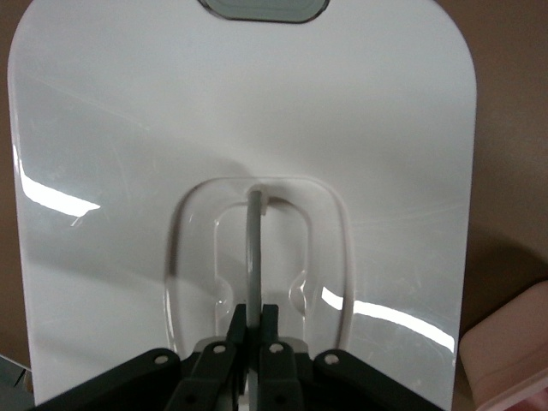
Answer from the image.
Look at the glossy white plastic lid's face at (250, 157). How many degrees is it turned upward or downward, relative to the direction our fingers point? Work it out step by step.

Normal (right, down, forward): [0.04, 0.15, -0.99]
Fingers: [0.01, -0.08, 1.00]
Result: Down by 5 deg

